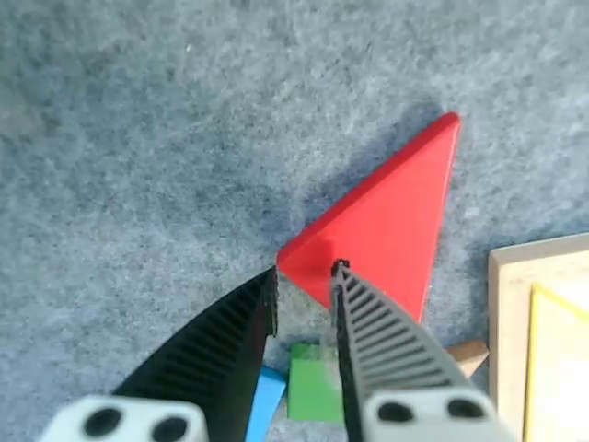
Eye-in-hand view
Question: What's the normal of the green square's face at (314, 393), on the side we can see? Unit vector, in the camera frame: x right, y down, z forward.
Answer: x=-0.03, y=0.49, z=-0.87

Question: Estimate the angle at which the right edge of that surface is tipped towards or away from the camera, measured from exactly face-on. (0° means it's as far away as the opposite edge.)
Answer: 0 degrees.

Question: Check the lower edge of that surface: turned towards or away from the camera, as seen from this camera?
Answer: Away from the camera.

